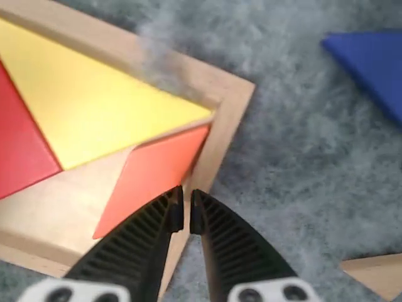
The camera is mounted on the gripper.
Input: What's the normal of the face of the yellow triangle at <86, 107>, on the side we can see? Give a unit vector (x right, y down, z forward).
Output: [-0.03, 0.27, -0.96]
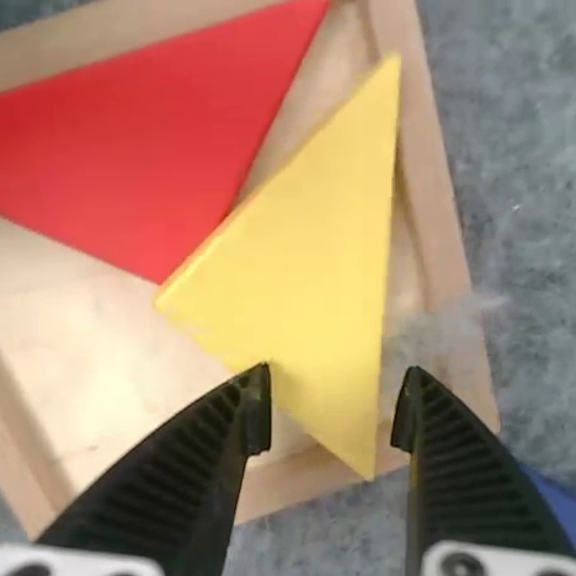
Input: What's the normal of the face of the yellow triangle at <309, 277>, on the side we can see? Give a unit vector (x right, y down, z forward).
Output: [0.13, 0.30, -0.95]
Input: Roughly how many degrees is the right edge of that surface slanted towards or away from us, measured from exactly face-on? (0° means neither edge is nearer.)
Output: Away from us by 10°.
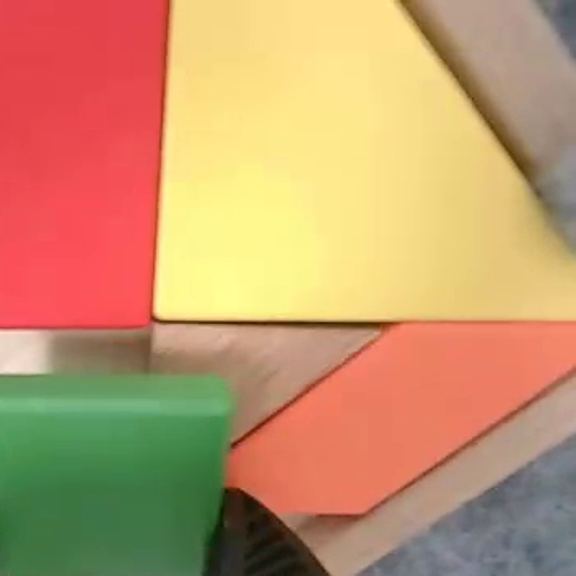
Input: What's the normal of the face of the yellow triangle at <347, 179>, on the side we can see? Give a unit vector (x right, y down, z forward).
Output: [0.27, 0.31, -0.91]
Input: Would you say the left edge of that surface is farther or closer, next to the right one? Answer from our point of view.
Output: Closer.
